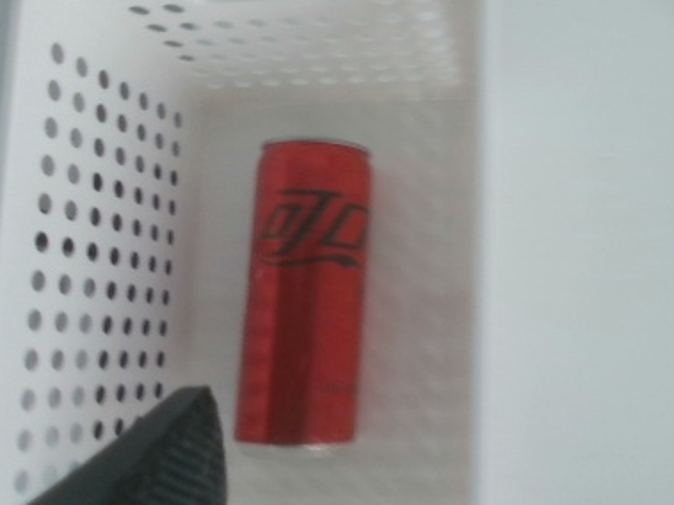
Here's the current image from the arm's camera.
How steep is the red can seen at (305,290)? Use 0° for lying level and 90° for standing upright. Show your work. Ends: upper (314,139); lower (296,445)
Axis, lower to upper (right, down, forward): [0.05, -0.99, 0.11]
Up: [-0.27, -0.16, -0.95]
Result: 3°
